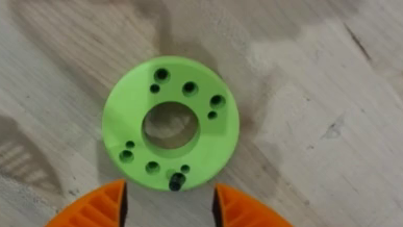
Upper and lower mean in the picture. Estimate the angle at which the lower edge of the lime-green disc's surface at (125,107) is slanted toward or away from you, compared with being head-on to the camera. 14° away
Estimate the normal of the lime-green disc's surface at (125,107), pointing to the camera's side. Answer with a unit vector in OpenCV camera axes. (0.11, 0.25, -0.96)
